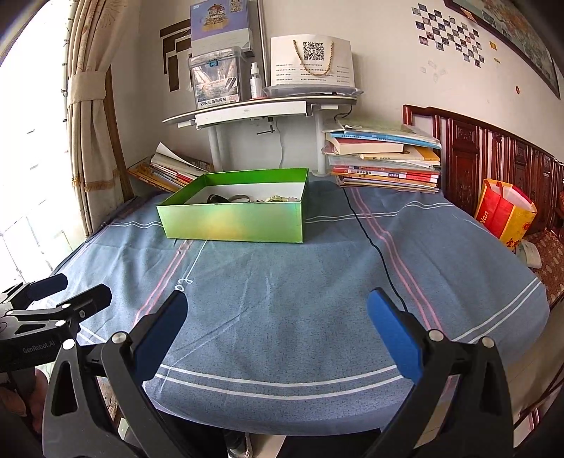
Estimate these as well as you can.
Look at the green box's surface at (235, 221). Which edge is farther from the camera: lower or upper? lower
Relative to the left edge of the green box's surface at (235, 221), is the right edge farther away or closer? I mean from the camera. closer
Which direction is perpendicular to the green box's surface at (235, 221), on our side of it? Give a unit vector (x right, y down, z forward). (-0.16, 0.52, -0.84)
